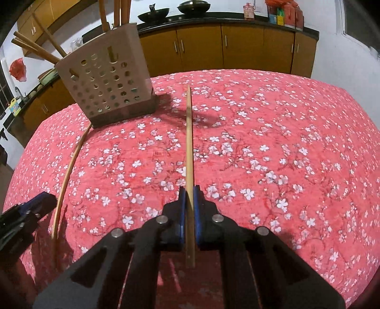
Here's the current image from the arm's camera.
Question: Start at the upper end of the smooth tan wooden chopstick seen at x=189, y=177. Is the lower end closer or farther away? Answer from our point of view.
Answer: closer

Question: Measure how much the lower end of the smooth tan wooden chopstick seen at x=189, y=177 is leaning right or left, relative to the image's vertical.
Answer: right by 1°

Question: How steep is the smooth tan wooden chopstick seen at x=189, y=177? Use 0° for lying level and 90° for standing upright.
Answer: 1°

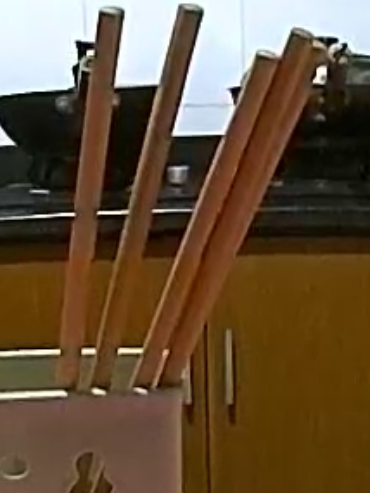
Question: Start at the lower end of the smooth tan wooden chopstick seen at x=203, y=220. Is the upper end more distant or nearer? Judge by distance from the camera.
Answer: nearer

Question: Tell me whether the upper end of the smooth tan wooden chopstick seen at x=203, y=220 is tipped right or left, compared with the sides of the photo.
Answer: right

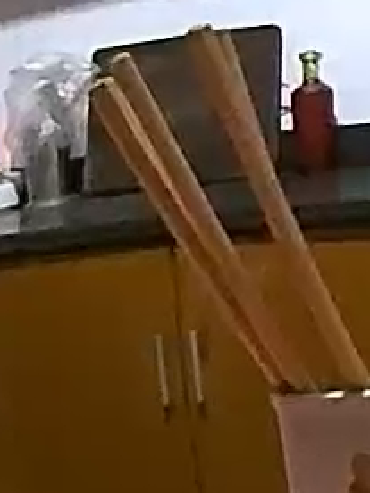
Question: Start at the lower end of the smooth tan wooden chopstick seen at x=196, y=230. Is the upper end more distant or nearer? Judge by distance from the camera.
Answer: nearer

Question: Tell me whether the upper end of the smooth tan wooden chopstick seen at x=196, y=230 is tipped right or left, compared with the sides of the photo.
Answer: left

